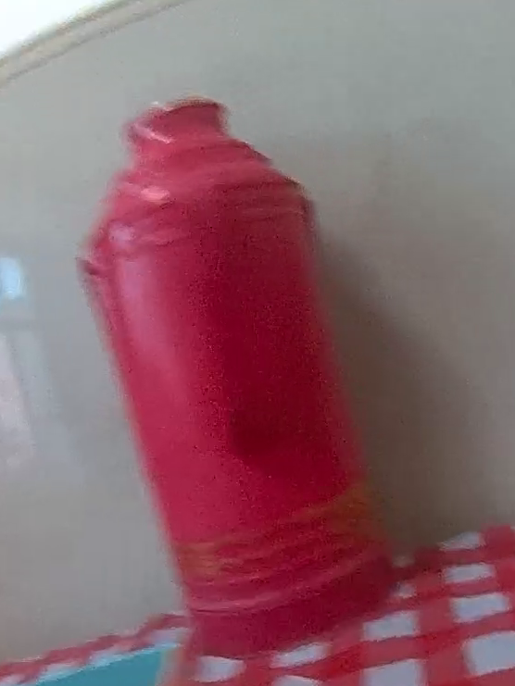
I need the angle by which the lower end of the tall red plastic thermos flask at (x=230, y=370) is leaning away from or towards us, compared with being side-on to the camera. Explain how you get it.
Ends: lower (x=302, y=640); upper (x=181, y=101)
Axis, upper to lower (right, down, forward): (0.23, 0.97, -0.05)
Result: towards by 1 degree
